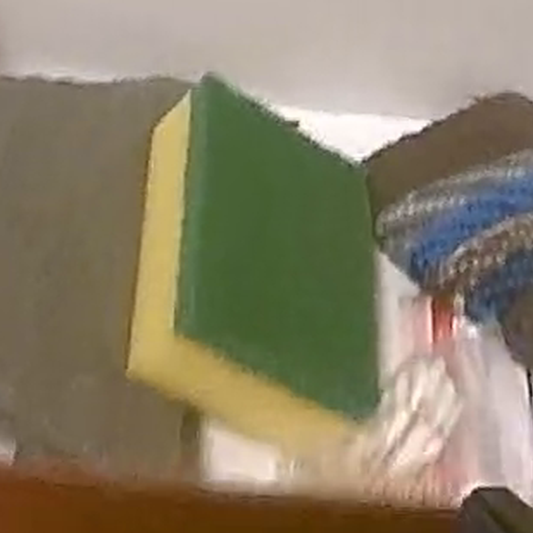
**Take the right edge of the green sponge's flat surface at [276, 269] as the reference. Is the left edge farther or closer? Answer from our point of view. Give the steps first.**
Normal (right, down, forward): x=0.59, y=-0.52, z=-0.62
Result: closer

